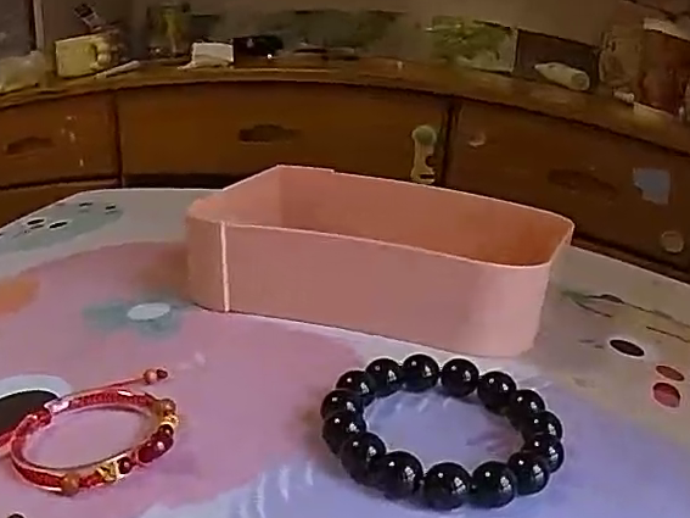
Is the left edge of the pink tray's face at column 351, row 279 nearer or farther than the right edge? farther
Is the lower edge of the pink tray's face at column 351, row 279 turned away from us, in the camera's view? yes
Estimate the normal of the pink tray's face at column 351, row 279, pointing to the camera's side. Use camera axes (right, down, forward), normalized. x=-0.35, y=0.30, z=-0.89
